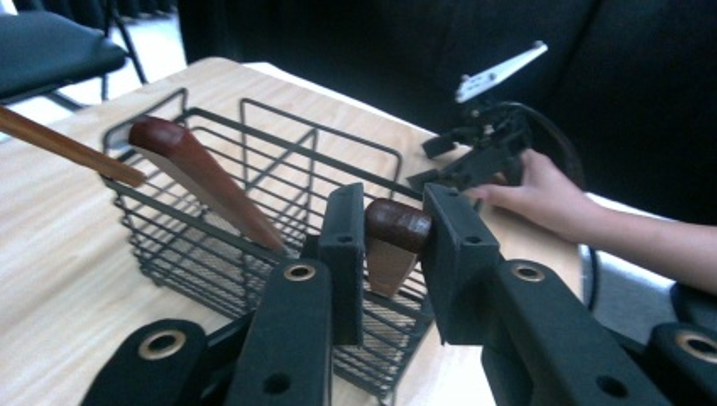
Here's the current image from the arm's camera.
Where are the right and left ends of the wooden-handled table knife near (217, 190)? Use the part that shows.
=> (283, 252) and (141, 118)
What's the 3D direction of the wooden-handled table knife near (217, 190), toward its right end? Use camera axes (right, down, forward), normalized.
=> x=0.11, y=0.40, z=0.91
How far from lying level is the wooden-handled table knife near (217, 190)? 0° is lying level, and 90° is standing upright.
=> 62°
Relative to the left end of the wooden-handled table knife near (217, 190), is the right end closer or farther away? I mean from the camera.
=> farther away
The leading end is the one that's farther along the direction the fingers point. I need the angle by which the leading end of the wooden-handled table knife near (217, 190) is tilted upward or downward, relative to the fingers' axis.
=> down by 41°
